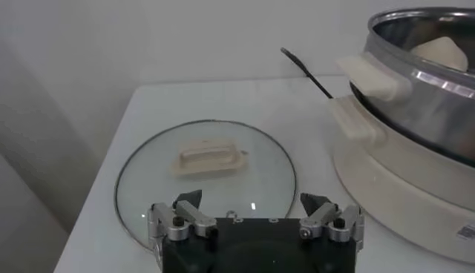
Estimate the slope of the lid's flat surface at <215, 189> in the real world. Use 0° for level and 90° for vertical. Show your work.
Normal (right, down, forward): [-0.01, -0.76, -0.65]
Up: [0.00, -0.76, -0.65]
Result: 0°
